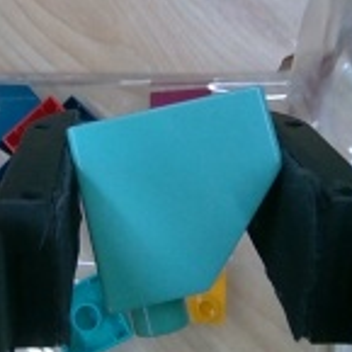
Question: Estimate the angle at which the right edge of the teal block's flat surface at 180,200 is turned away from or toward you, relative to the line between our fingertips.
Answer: 0°.

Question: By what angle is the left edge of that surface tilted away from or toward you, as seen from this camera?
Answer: 7° toward.

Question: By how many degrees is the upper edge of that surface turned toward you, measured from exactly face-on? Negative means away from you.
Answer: 7

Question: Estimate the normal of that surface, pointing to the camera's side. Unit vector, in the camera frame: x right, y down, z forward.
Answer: x=0.11, y=0.08, z=-0.99

